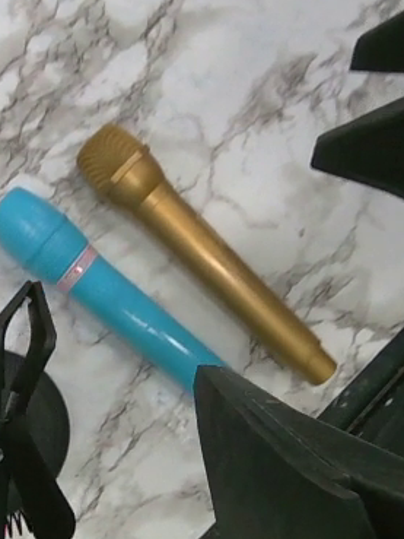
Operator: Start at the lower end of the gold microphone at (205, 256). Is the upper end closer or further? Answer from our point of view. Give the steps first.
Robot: Ends: upper (89, 139); lower (326, 379)
Axis, lower to upper (right, down, forward): [-0.68, -0.70, -0.21]
Result: Closer
